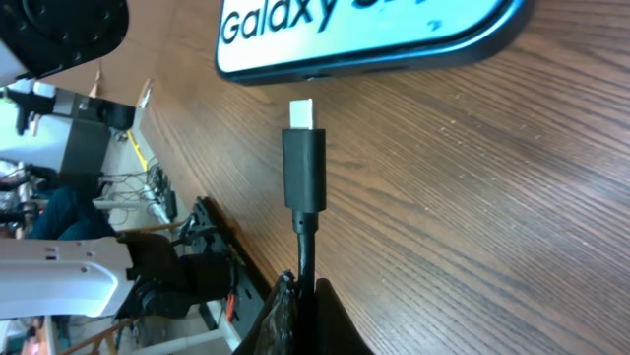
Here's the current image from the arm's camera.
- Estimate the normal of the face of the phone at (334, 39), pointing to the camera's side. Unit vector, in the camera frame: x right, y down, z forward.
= [-0.65, -0.05, -0.76]
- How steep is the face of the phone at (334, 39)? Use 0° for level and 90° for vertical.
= 3°
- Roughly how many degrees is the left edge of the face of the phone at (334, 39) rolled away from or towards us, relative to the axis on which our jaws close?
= Away by 41°
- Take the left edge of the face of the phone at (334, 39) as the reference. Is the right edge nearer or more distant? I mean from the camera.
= Nearer
